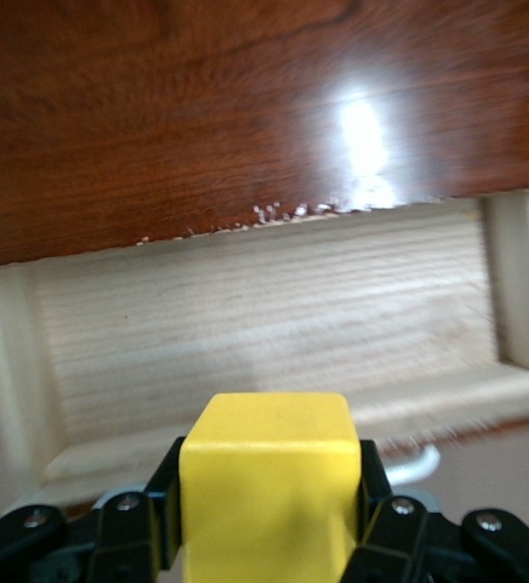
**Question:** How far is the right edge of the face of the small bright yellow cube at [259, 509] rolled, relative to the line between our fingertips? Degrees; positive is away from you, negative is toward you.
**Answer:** 2

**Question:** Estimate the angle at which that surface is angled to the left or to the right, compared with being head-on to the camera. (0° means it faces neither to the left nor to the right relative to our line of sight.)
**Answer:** 4° left

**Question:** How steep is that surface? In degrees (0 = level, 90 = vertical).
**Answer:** 3°

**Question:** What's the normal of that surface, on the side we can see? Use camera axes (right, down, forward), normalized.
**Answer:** x=-0.06, y=0.07, z=-1.00

